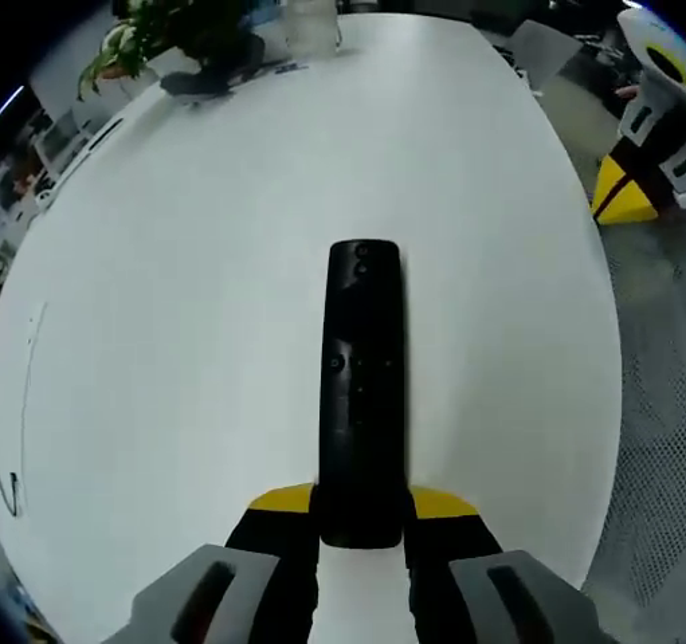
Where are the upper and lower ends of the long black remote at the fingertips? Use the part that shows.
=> (366,240) and (358,548)
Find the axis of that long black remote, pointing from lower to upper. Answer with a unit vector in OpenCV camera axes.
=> (0.05, -0.94, 0.34)
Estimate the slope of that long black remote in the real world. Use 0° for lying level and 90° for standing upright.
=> 0 degrees.
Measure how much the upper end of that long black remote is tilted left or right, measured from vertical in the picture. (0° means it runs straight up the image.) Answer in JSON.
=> {"direction": "right", "degrees": 2}
